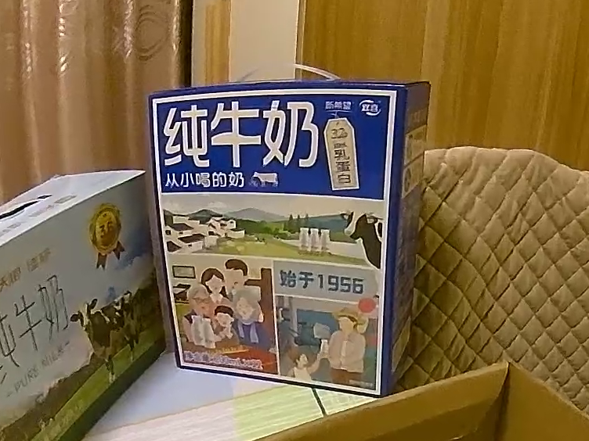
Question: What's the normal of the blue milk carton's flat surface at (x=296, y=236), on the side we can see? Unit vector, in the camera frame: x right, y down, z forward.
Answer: (-0.38, 0.28, -0.88)

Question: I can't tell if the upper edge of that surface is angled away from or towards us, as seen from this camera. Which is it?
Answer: Towards.

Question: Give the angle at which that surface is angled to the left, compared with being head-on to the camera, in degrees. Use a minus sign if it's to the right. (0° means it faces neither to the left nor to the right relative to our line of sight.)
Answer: 23

